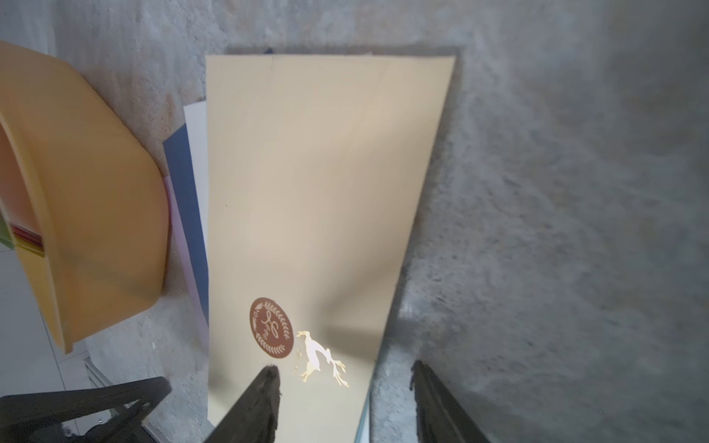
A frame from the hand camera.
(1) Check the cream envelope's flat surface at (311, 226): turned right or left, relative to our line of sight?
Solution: Left
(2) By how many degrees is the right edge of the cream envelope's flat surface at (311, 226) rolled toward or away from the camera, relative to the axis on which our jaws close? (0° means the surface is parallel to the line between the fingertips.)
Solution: Toward the camera by 30°
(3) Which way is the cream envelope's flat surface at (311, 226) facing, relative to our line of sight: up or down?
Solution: Down
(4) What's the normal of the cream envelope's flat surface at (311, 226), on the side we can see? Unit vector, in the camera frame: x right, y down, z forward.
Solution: x=-0.48, y=0.18, z=-0.86
